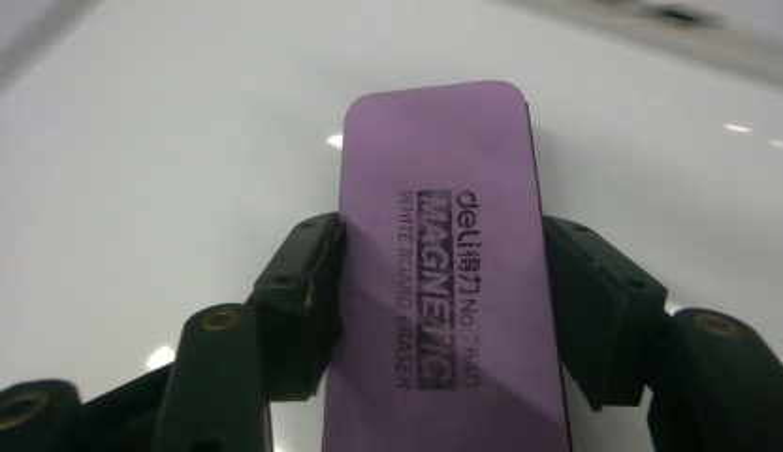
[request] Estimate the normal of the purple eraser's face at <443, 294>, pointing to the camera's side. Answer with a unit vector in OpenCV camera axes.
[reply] [-0.16, -0.31, -0.94]
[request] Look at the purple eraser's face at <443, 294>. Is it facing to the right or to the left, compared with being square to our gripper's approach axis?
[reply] Left
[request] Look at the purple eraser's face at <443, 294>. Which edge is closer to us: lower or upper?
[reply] Lower
